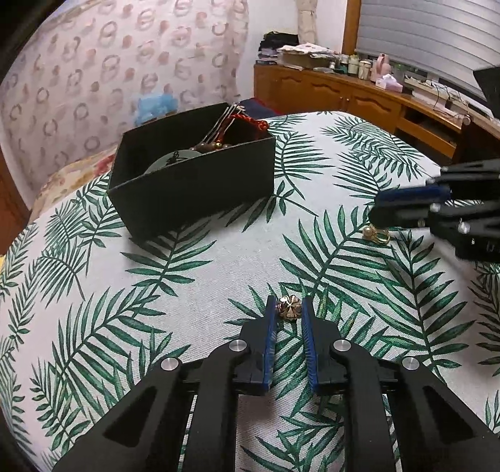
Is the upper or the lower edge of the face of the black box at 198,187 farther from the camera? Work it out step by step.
Normal (right, down, forward): (0.41, 0.69, -0.60)
Result: lower
